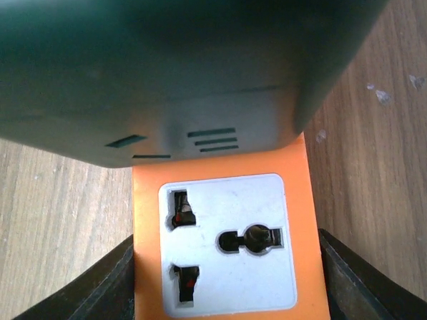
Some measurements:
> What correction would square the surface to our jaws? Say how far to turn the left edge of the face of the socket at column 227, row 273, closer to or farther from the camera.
Turn it closer to the camera by 3 deg
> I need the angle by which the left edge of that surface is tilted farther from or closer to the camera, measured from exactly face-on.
Farther from the camera by 4 deg
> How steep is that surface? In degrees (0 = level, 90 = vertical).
5 deg
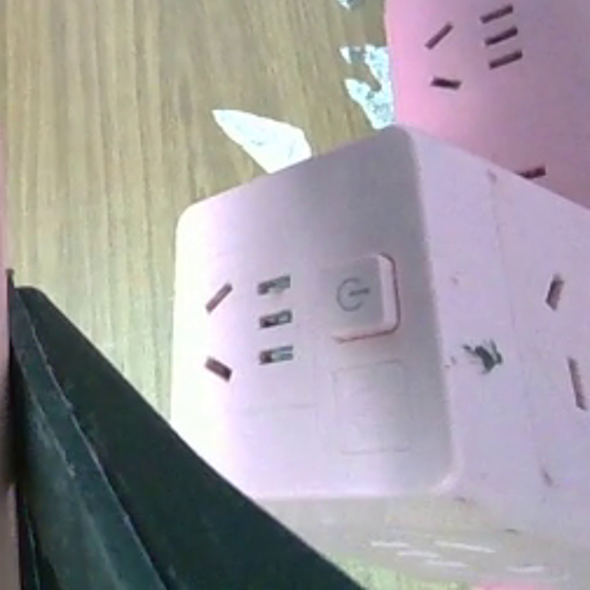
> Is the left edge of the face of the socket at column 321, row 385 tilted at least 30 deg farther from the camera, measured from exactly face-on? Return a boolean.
True
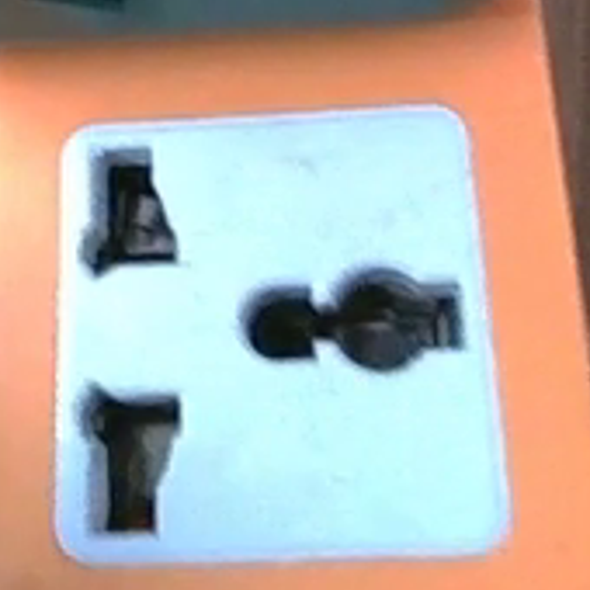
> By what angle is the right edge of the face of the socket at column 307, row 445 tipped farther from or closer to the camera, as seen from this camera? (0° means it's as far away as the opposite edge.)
Closer to the camera by 2 deg
